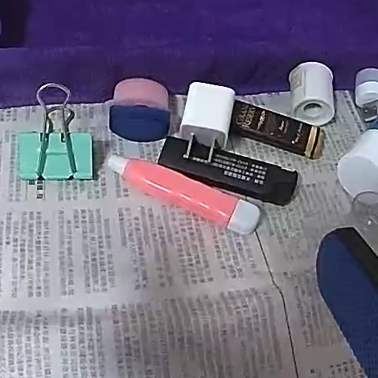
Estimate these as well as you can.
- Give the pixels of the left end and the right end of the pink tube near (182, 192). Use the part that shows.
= (107, 159) and (258, 224)
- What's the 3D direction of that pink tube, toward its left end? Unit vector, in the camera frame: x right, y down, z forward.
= x=-0.91, y=-0.40, z=0.14
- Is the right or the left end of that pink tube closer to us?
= right
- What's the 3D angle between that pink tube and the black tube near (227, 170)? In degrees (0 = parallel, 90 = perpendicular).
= 7 degrees
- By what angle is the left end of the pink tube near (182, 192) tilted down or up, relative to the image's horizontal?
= up by 23 degrees
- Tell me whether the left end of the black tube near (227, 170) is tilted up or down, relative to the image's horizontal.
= up
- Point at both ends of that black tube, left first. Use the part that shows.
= (160, 147) and (295, 193)
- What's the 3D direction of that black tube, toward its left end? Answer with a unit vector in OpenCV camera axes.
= x=-0.94, y=-0.33, z=0.04
